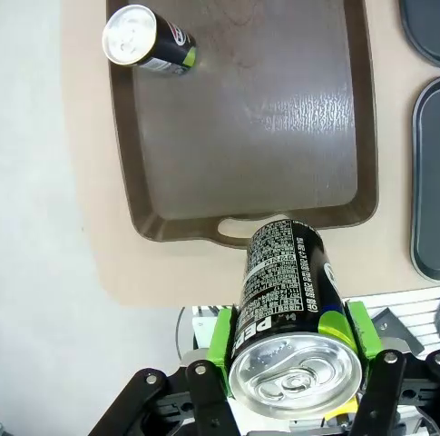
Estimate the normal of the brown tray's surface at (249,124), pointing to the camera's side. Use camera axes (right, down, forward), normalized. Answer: x=-0.18, y=0.32, z=-0.93
